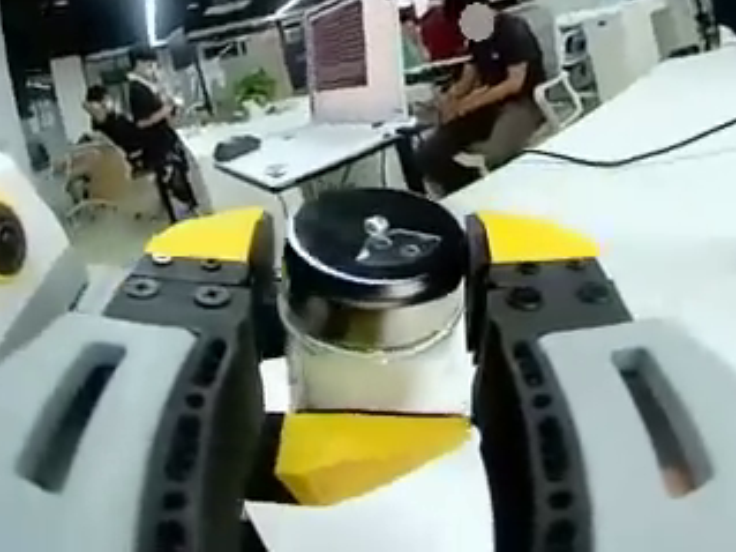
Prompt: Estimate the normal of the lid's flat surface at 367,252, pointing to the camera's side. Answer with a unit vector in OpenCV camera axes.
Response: [0.03, -0.73, -0.68]

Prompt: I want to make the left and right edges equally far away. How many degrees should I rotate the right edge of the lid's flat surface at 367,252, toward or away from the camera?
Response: turn it toward the camera by 2°

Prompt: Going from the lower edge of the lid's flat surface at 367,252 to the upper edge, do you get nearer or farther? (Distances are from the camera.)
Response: farther

